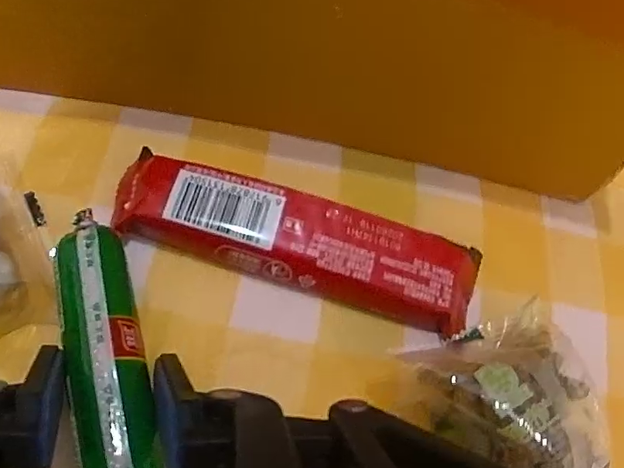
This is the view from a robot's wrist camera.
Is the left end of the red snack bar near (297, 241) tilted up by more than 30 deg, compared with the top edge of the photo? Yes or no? no
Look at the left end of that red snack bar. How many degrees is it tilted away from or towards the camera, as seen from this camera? 3 deg towards
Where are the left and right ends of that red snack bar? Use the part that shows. (119, 185) and (472, 299)
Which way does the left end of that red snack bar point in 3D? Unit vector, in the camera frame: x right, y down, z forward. x=-0.95, y=-0.30, z=-0.07
